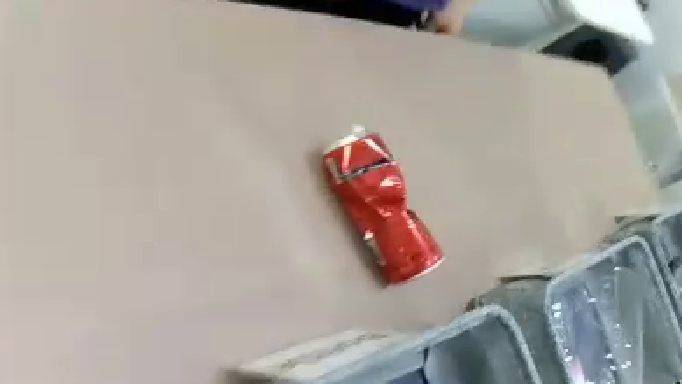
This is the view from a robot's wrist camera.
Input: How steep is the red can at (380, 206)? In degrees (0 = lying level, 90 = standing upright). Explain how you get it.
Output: Ends: upper (341, 136); lower (418, 276)
Axis, lower to upper (right, down, forward): [-0.48, -0.87, 0.07]
Up: [0.64, -0.36, -0.67]
Result: 2°
